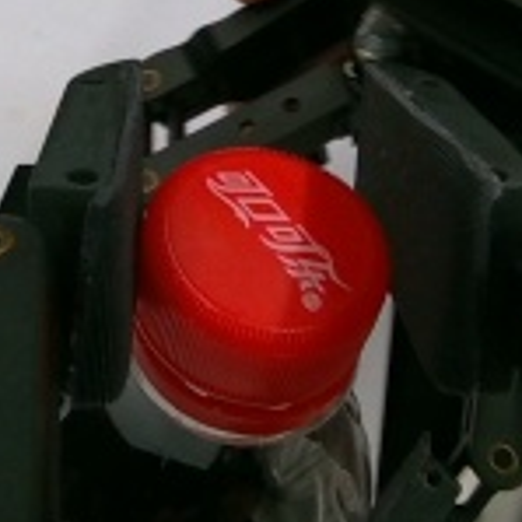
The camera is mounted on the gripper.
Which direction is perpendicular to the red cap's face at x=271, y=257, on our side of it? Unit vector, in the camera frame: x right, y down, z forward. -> (0.18, -0.54, -0.82)
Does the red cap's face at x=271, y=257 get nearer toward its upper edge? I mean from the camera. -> no
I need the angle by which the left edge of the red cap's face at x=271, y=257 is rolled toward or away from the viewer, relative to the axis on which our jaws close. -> toward the viewer by 7 degrees
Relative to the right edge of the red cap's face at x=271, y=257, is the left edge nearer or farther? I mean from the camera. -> nearer
